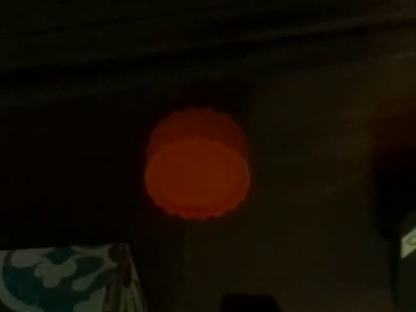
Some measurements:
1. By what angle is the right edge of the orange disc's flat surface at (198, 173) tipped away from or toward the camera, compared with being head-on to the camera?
5° toward
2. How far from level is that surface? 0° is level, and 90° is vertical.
11°
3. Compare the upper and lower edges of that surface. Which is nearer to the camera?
upper
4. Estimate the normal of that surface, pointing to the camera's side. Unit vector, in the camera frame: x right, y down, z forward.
x=-0.06, y=0.46, z=-0.88
